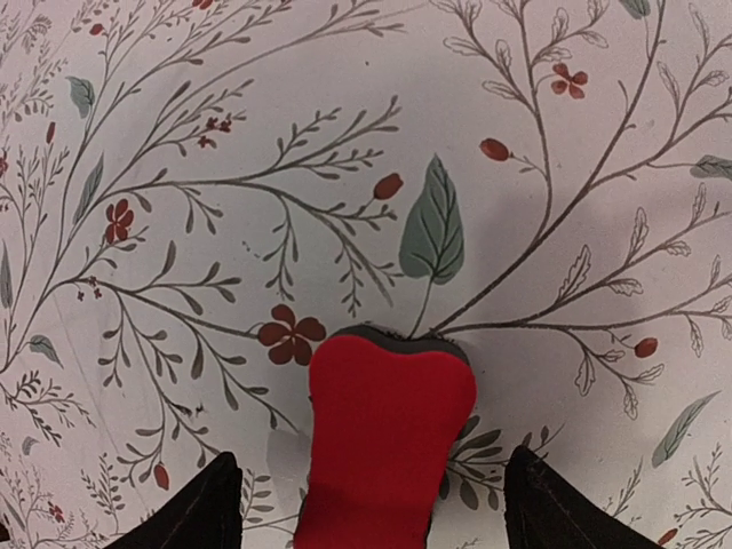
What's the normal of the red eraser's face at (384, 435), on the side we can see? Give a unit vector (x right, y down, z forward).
(-0.14, -0.01, -0.99)
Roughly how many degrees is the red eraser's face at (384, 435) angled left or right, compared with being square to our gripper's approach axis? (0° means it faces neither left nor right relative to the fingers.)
8 deg left.
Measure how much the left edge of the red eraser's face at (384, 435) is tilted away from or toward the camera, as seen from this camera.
6 deg away.
